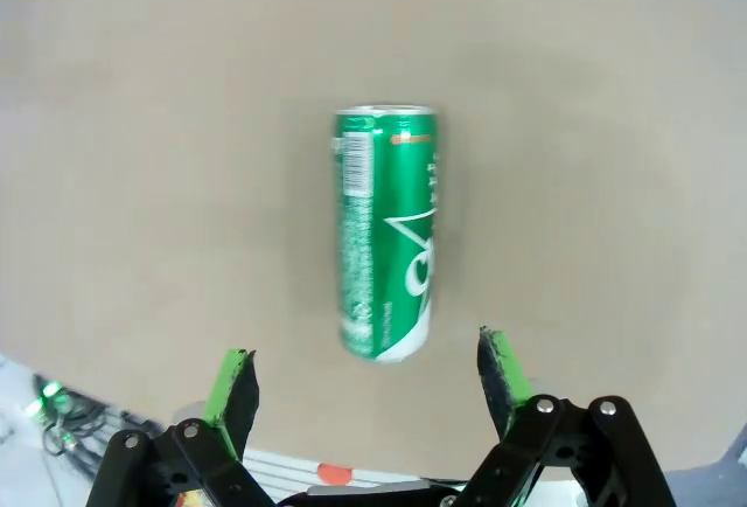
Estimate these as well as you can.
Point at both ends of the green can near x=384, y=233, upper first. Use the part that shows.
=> x=382, y=105 and x=386, y=361
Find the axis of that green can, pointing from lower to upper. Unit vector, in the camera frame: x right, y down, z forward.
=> (-0.02, -0.94, -0.35)
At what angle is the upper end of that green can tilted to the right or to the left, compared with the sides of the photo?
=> 1 deg to the left
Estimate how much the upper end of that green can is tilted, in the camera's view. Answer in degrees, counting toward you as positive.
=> 19
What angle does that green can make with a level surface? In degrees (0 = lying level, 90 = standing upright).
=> 1 deg
